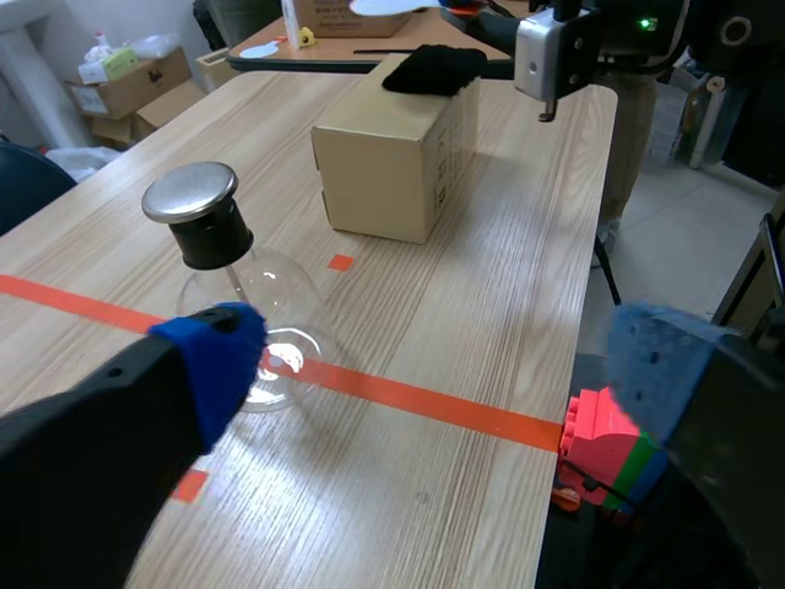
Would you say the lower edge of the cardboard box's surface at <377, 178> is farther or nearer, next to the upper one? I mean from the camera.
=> farther
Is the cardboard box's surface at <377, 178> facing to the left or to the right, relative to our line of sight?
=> to the left
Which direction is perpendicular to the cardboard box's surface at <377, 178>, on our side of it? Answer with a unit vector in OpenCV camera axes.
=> x=-0.37, y=0.66, z=-0.65
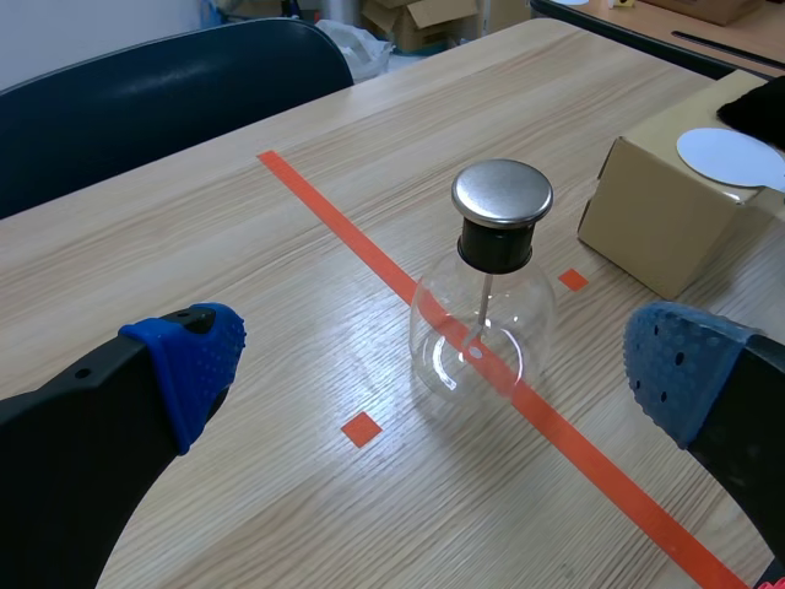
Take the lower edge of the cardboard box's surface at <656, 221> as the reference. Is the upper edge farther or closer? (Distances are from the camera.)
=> closer
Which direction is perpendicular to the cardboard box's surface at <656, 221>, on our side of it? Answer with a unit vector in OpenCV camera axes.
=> x=-0.78, y=0.47, z=-0.40
